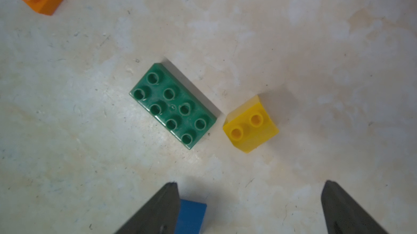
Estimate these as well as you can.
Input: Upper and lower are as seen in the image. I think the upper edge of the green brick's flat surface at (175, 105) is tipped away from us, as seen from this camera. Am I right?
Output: No.
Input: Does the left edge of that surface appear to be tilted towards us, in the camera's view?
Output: No.
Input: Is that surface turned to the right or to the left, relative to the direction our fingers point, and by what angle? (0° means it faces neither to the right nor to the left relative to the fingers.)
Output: 2 degrees right.
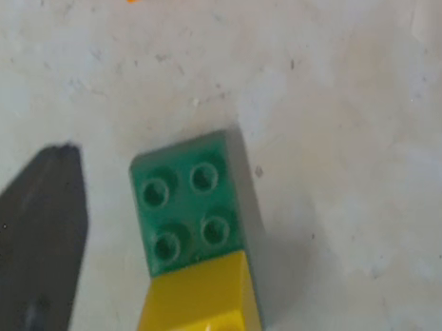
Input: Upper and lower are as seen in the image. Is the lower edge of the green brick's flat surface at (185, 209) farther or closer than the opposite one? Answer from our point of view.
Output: Farther.
